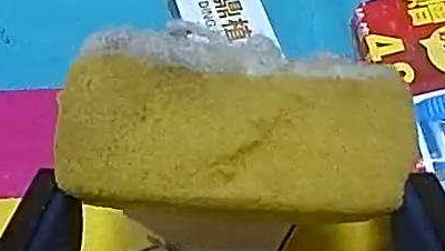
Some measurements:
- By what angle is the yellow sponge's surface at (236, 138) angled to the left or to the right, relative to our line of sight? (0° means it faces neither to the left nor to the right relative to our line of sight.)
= 7 degrees right.
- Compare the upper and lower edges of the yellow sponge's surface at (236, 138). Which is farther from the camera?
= Upper.
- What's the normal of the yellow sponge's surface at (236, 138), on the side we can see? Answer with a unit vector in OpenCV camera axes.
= [0.11, -0.21, -0.97]
